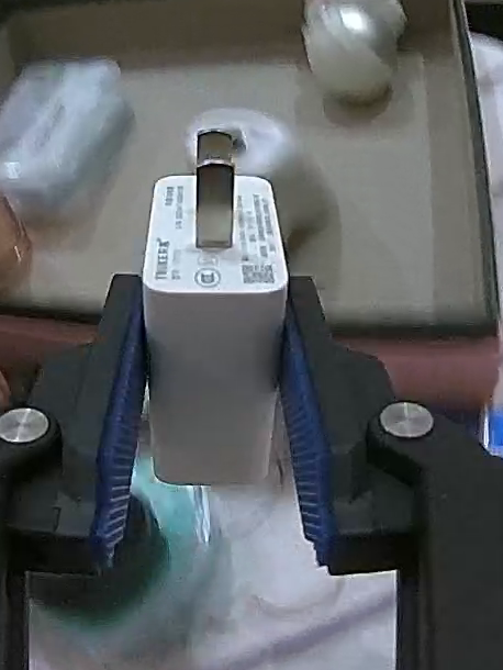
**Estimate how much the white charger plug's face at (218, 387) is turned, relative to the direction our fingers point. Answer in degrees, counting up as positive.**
-9

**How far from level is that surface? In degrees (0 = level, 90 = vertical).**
75 degrees.

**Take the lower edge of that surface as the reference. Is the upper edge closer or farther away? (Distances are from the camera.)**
Closer.

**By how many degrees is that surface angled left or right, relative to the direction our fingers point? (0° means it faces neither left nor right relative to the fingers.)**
Left by 1 degree.

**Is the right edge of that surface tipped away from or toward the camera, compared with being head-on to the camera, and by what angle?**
0 degrees.

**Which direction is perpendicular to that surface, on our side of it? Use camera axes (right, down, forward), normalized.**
x=0.04, y=0.66, z=-0.75

